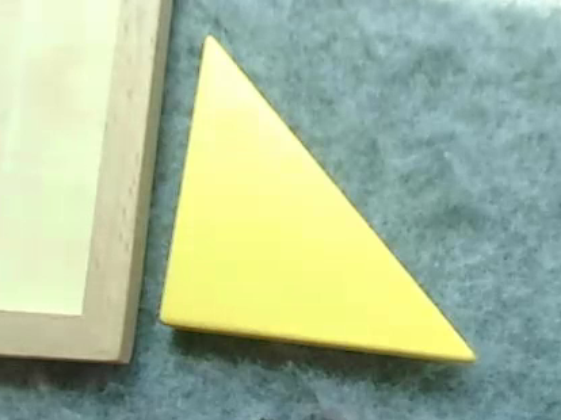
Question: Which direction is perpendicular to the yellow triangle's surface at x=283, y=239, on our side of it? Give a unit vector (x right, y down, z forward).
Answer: [-0.10, -0.33, -0.94]

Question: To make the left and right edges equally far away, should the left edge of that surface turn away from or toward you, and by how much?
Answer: turn it 6° toward me

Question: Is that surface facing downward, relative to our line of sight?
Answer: no

